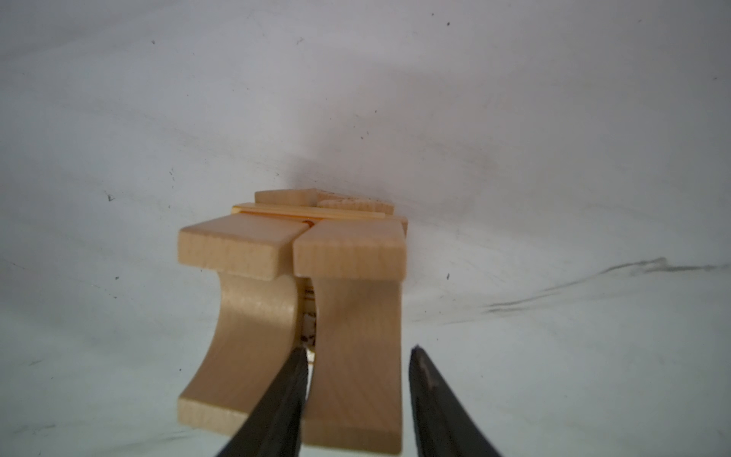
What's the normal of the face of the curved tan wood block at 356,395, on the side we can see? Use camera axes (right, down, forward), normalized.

x=-0.03, y=-0.45, z=-0.89

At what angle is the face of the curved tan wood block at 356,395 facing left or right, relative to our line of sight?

Left by 4 degrees.

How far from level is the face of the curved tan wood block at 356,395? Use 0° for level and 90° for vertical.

38 degrees.

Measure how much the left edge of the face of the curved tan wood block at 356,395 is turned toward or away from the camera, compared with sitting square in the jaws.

Away by 4 degrees.

